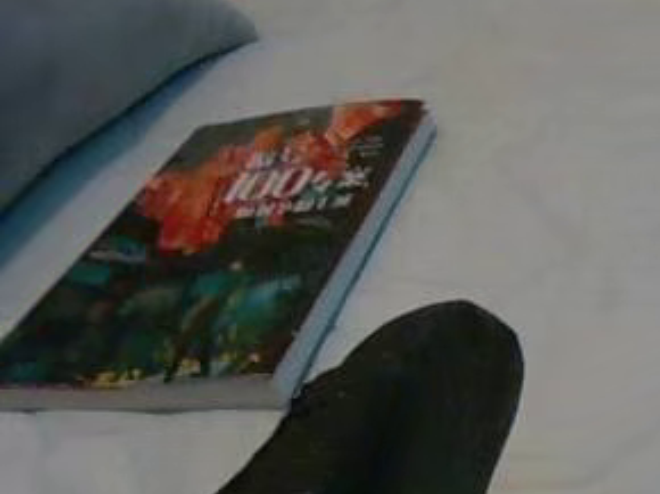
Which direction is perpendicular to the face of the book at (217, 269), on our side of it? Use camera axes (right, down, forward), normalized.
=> [-0.40, -0.73, -0.55]
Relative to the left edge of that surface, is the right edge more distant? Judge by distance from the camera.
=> no
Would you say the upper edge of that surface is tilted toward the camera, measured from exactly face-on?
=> no
